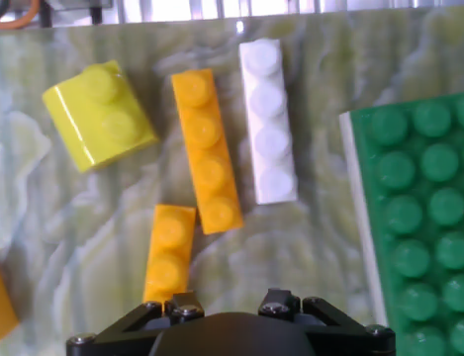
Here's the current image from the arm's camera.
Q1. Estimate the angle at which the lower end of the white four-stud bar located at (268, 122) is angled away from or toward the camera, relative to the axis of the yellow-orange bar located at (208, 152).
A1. toward the camera by 3°

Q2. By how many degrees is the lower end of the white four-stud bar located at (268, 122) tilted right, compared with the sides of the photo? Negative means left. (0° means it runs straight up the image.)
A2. 8

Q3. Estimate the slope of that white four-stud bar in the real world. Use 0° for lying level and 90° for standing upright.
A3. 1°

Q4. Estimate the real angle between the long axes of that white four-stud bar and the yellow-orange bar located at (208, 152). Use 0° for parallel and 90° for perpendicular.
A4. 4°

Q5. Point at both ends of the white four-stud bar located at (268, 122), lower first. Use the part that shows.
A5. (279, 202) and (257, 39)

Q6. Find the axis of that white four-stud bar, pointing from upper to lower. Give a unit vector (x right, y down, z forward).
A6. (0.13, 0.99, 0.02)

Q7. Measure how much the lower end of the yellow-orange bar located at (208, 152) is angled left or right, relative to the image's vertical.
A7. right by 12°

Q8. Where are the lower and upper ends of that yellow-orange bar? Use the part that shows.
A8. (224, 231) and (191, 70)

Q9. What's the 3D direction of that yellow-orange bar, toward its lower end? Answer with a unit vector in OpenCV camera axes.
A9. (0.20, 0.98, 0.06)

